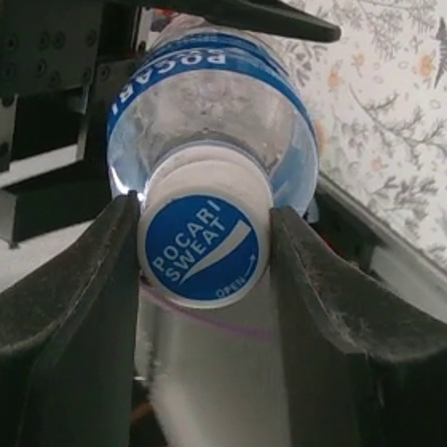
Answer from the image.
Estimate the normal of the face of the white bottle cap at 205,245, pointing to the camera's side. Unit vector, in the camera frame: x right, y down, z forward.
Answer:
[-0.04, 0.35, -0.93]
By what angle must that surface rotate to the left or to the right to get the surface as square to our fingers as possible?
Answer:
turn it right by 4°
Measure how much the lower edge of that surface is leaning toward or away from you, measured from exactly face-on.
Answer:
away by 23°
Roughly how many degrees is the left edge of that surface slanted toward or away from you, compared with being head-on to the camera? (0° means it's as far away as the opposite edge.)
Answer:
away by 4°
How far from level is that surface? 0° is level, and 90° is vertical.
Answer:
63°
